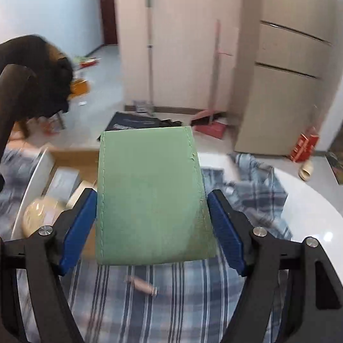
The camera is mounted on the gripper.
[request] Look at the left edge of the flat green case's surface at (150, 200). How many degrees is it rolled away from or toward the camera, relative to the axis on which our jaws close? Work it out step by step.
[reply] Normal (right, down, forward): x=0.05, y=-0.41, z=-0.91
Line between the fingertips: x=0.99, y=-0.01, z=0.11
Result: 3° away
